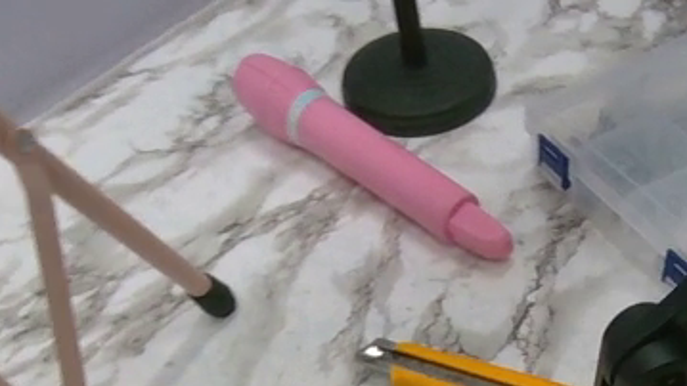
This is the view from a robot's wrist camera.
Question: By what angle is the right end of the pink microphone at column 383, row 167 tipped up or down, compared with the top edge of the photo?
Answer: down by 34 deg

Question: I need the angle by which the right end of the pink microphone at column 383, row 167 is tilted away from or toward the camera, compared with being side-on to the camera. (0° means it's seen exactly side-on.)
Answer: toward by 40 deg

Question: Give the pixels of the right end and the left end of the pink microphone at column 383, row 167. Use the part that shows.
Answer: column 510, row 253 and column 237, row 69

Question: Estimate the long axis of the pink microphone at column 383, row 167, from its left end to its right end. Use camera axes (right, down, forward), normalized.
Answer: [0.63, 0.43, -0.65]

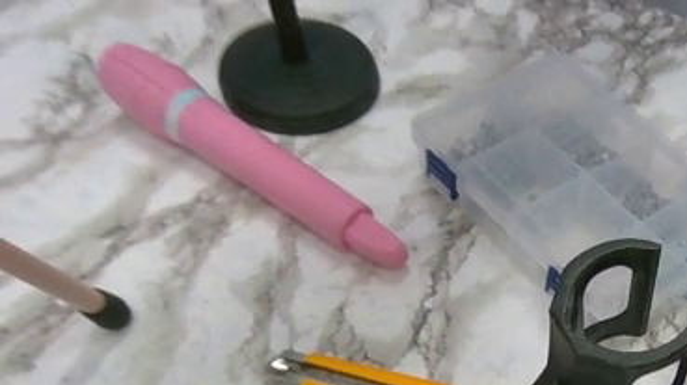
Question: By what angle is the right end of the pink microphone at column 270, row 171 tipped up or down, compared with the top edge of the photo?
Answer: down by 33 deg

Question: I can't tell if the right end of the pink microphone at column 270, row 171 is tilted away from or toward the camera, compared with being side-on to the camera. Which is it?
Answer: toward

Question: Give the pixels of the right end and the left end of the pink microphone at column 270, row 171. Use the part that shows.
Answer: column 405, row 261 and column 100, row 59

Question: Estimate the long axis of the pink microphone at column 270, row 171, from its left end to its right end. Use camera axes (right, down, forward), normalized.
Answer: [0.73, 0.46, -0.51]

